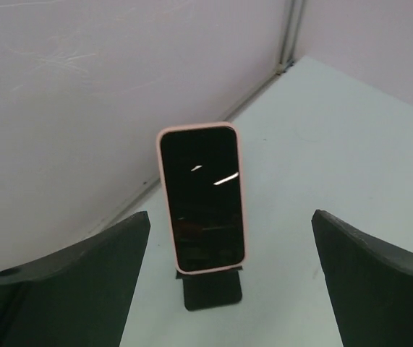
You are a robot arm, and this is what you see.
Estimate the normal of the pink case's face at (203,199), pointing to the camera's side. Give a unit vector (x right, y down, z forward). (0.09, 0.29, -0.95)
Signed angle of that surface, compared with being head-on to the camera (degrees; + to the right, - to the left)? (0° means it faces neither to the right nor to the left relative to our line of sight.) 5
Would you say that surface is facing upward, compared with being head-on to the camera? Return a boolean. false
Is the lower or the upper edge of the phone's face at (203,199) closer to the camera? the upper edge
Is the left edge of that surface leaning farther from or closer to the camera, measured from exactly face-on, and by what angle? closer to the camera by 5 degrees
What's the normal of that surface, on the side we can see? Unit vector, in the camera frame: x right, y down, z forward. (0.08, 0.29, -0.95)
